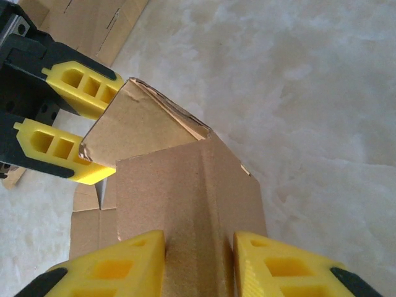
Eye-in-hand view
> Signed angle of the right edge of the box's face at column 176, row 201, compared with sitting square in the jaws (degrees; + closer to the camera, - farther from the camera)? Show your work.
Normal (right, down, forward): [-0.44, -0.24, -0.86]
Line between the fingertips: [1.00, 0.00, 0.00]
Result: 26
